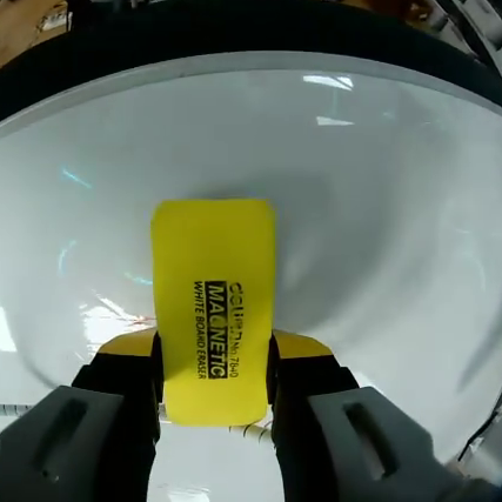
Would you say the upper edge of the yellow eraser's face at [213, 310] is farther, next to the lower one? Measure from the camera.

no

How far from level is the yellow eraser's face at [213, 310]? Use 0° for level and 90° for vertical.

2°

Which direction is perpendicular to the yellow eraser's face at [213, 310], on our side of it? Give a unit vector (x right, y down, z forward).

[0.15, 0.07, -0.99]

